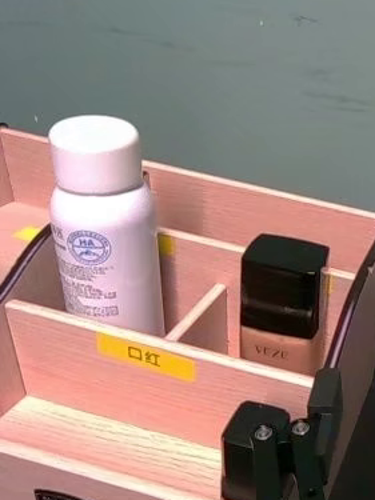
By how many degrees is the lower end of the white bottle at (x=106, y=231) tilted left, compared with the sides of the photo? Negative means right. -8
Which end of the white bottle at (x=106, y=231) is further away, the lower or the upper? Lower
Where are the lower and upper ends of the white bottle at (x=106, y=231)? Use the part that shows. (x=121, y=344) and (x=91, y=116)
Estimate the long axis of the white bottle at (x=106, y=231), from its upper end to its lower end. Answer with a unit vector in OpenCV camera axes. (0.06, 0.89, 0.45)
